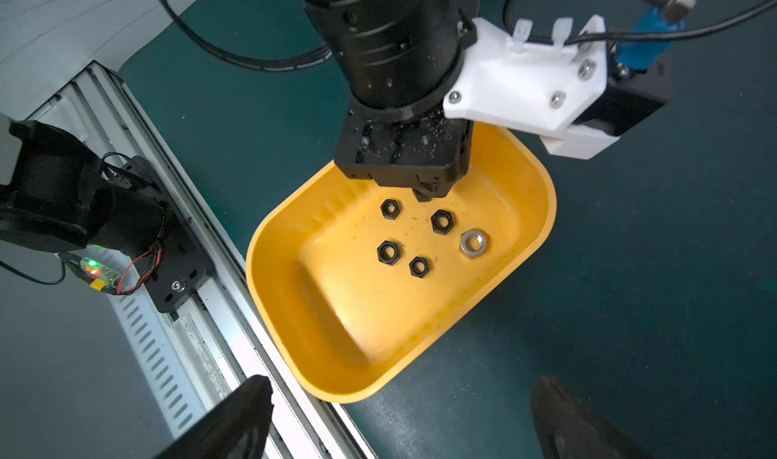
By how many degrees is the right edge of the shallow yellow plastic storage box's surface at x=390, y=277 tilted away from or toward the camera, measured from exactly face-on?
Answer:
9° toward.
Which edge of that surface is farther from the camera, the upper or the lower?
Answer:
Upper.
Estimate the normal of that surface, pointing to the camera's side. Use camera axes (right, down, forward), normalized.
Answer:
x=-0.16, y=-0.31, z=-0.94
